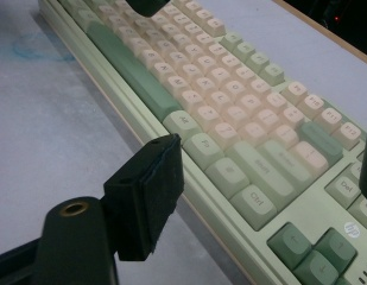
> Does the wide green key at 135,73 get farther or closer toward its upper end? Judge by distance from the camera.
Farther
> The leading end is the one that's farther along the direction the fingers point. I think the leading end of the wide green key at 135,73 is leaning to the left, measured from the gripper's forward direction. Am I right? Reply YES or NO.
YES
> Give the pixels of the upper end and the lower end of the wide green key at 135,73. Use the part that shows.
90,23 and 172,115
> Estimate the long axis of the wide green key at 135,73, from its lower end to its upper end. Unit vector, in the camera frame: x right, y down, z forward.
[-0.55, -0.66, 0.52]
